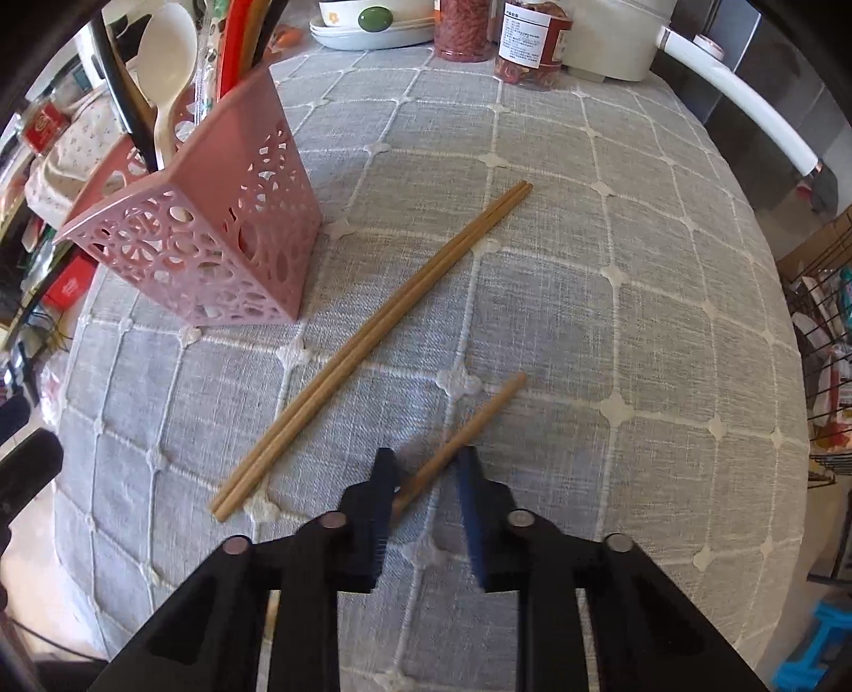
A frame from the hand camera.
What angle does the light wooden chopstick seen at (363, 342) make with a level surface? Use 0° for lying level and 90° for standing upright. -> 1°
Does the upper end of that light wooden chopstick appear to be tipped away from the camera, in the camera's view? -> Yes
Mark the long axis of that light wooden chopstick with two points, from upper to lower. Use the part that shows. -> (529, 183) and (215, 517)
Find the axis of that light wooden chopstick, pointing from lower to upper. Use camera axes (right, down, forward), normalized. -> [0.65, -0.72, 0.24]
